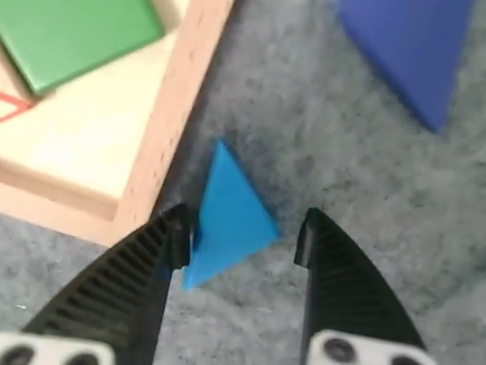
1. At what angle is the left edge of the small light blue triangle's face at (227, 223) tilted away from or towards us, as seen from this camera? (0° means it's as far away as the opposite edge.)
3° towards
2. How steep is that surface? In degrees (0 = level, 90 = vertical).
3°
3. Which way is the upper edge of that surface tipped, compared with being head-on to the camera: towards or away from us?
Towards
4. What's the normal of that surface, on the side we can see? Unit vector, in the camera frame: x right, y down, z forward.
(0.08, 0.37, -0.93)
